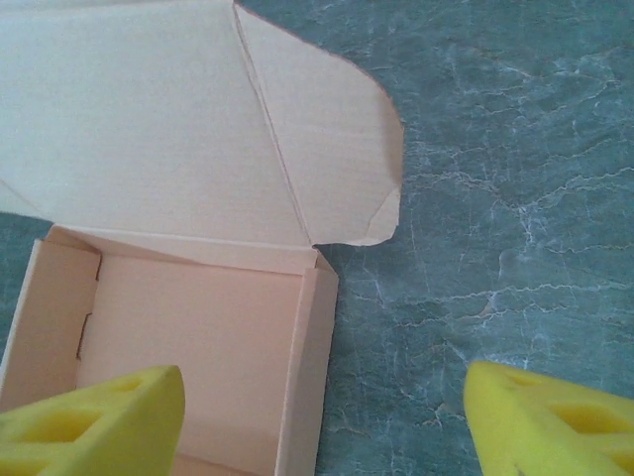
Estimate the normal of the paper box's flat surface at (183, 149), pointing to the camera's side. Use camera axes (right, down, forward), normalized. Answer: [-0.22, 0.82, -0.52]
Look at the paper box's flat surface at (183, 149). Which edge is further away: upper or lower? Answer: lower
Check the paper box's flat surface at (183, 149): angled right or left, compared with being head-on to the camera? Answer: left
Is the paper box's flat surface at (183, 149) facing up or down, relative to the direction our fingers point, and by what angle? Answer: down by 31°
